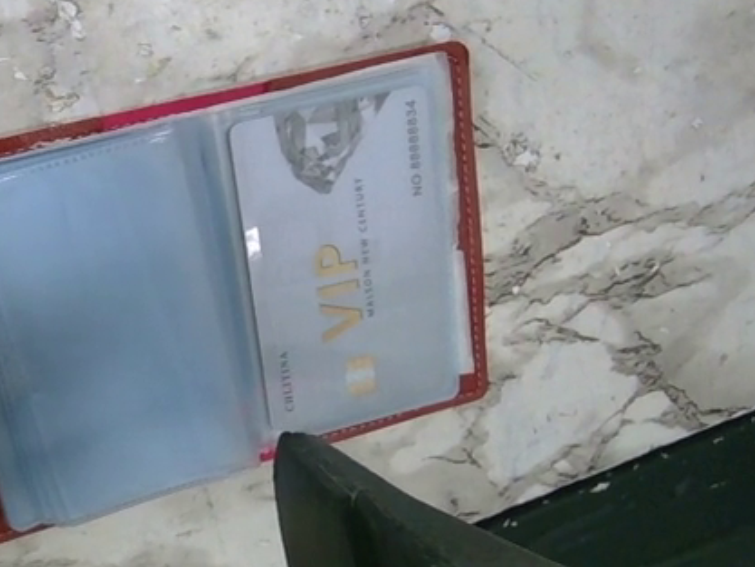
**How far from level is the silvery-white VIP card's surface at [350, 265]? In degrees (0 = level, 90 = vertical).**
4 degrees.

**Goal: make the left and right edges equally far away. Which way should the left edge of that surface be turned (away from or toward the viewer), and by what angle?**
Turn it away from the viewer by 27 degrees.

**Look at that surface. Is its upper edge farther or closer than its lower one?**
Closer.

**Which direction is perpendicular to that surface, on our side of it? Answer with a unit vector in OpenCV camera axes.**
x=0.47, y=0.22, z=-0.86

